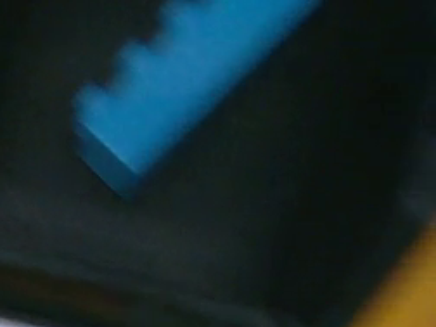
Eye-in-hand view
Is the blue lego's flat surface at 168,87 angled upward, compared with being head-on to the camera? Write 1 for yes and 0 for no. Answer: 1
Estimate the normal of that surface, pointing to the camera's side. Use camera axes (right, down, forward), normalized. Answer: [0.19, -0.26, -0.95]
